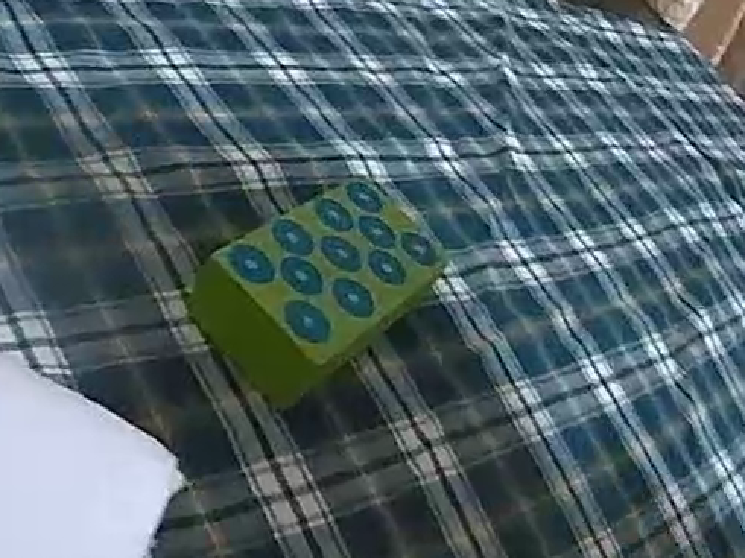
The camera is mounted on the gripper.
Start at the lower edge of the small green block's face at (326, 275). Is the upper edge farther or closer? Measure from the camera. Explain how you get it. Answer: Normal (right, down, forward): x=0.49, y=-0.66, z=-0.57
Result: Farther
